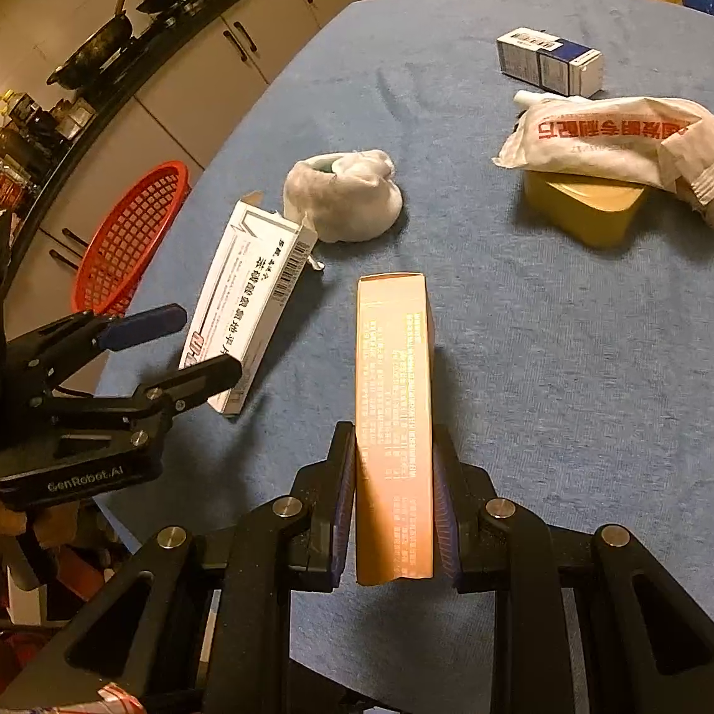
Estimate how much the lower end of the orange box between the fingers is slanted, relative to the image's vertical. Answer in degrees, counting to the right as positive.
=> 0
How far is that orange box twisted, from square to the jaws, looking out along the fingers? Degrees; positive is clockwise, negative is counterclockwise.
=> 0
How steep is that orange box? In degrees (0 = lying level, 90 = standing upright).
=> 0°.
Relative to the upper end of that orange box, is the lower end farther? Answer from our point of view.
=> No.
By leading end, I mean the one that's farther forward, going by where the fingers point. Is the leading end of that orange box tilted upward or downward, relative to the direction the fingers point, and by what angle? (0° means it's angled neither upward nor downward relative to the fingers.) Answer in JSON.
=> {"direction": "up", "degrees": 51}
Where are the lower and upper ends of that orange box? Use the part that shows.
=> [395, 586] and [394, 272]
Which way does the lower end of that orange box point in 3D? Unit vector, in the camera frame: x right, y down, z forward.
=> [-0.03, 0.94, -0.34]
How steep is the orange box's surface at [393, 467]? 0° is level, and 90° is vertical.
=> 9°.
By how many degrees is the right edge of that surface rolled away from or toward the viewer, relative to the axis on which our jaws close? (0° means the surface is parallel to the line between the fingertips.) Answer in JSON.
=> {"direction": "toward", "degrees": 9}
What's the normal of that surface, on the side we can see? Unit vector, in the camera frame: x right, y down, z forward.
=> [-0.22, -0.35, -0.91]
